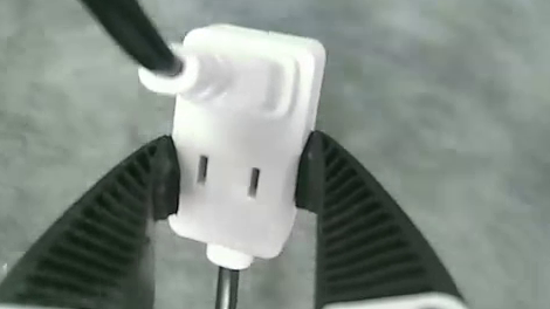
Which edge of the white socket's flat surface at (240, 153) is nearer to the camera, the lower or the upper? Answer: The upper edge
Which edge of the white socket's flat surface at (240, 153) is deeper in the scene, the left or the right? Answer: The left edge
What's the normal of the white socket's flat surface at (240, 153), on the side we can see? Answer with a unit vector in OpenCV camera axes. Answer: x=-0.19, y=0.29, z=-0.94
